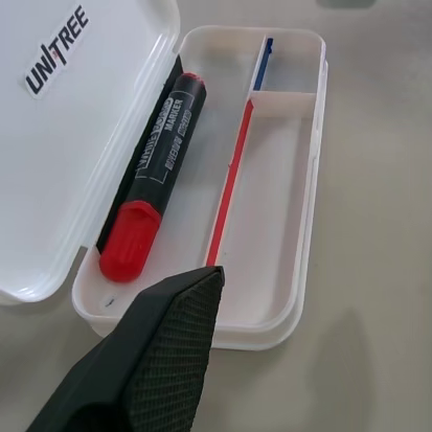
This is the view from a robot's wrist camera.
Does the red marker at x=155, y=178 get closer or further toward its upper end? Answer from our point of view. Further
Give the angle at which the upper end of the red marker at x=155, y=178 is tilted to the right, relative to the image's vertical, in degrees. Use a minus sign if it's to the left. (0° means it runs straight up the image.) 22
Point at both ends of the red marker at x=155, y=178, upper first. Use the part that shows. x=196, y=75 and x=114, y=281
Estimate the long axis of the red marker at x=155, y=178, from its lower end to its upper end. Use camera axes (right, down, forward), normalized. (0.23, -0.82, 0.53)
